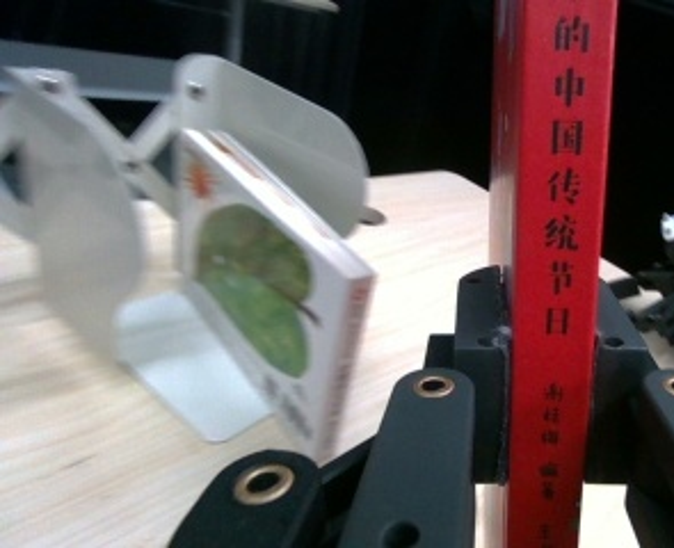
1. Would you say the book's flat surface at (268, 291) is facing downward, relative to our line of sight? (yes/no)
Yes
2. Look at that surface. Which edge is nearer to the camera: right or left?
Right
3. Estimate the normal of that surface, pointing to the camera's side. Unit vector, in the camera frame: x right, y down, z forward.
[-0.82, 0.21, -0.54]
